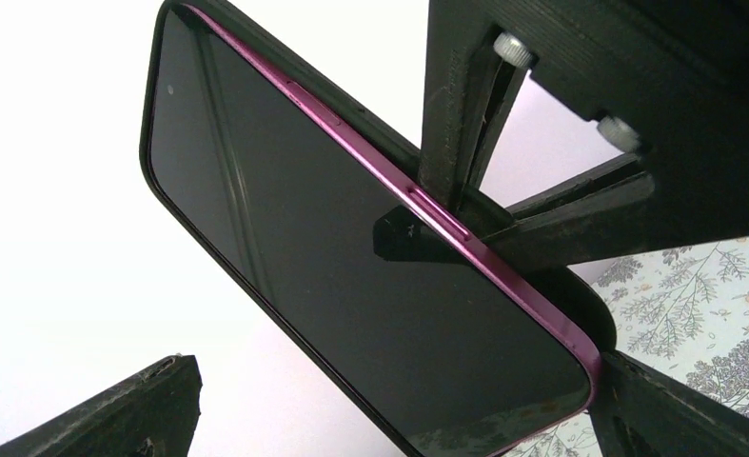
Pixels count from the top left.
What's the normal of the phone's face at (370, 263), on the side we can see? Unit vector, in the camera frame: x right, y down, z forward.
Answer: [-0.56, 0.40, -0.73]
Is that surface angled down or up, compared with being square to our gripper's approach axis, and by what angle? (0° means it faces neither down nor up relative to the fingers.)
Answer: Down by 2 degrees
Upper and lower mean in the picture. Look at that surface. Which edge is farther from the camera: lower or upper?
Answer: Lower
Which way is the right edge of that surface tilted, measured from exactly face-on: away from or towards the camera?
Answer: Towards
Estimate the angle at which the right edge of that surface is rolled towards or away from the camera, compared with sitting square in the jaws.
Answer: Towards by 32 degrees
